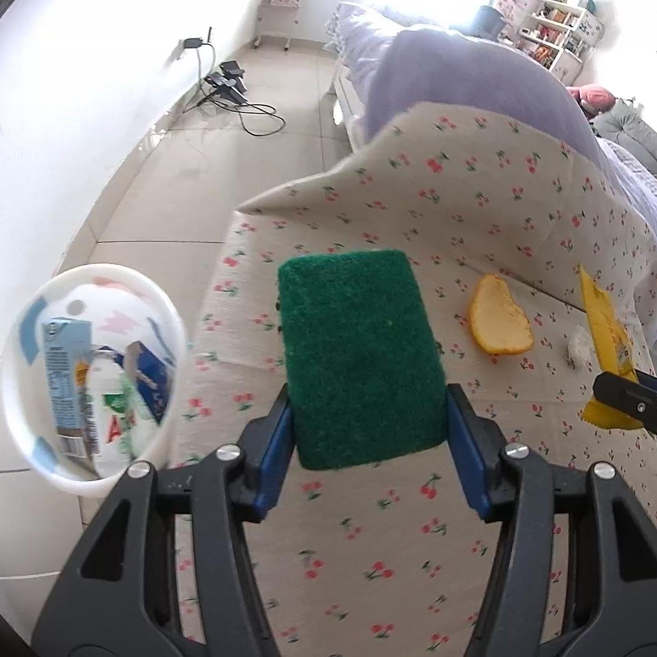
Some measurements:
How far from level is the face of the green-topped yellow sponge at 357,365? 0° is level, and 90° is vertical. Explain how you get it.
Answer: Normal (right, down, forward): [0.01, -0.38, -0.92]
Up: [0.19, -0.49, -0.85]
Result: 13°
